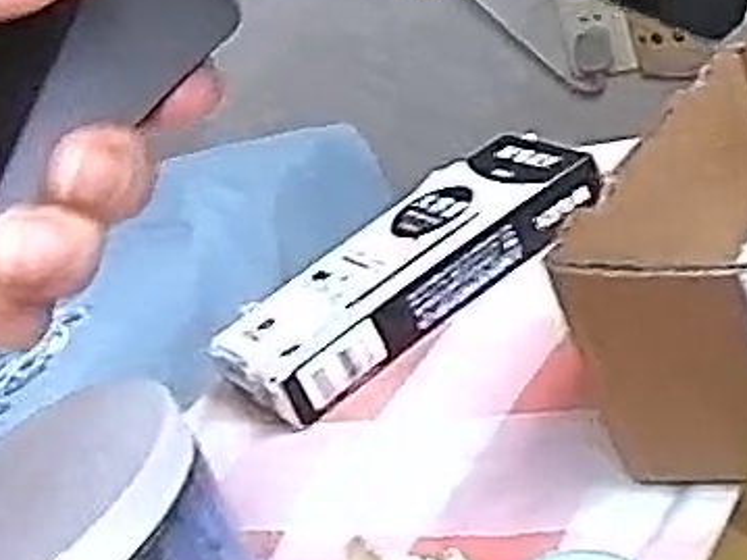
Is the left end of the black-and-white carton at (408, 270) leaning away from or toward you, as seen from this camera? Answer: Toward
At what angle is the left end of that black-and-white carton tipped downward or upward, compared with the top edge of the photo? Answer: Down by 37°
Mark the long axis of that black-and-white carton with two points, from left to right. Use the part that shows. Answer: (236, 405) and (586, 141)
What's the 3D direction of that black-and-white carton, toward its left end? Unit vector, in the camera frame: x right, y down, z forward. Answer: (-0.77, 0.53, -0.35)
